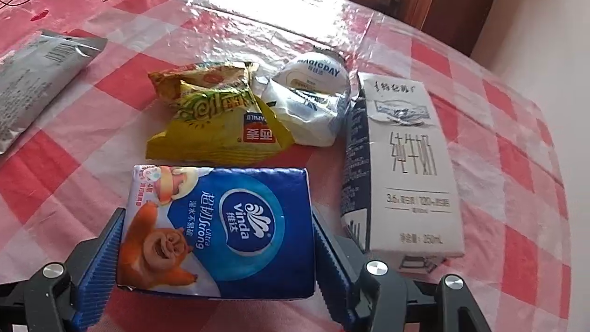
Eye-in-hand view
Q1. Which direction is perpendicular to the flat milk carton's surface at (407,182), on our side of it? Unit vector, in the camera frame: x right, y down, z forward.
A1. (0.08, -0.59, -0.81)

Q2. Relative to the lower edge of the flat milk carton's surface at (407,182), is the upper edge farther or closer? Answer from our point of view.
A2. Farther

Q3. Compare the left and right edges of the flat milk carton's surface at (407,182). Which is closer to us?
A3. Left

